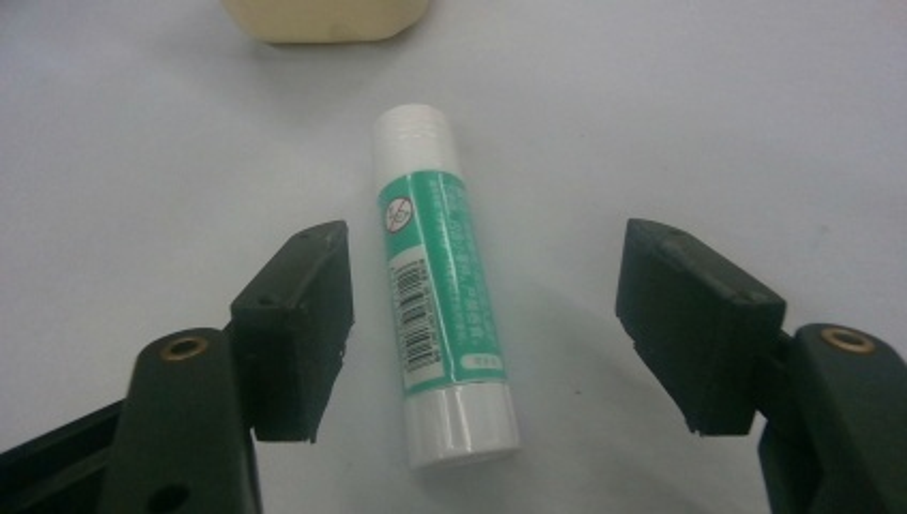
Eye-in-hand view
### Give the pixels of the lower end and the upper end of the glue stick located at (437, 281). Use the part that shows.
(466, 462) and (409, 104)

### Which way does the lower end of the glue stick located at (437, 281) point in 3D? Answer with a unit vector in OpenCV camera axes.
x=0.16, y=0.88, z=-0.44

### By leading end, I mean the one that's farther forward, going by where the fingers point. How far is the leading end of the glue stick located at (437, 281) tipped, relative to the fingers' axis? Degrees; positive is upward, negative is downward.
46

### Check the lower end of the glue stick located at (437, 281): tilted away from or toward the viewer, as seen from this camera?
toward the viewer

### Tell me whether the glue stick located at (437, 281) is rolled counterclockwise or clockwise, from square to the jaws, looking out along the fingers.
counterclockwise

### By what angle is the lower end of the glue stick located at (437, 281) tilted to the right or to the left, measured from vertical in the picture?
to the right by 9 deg

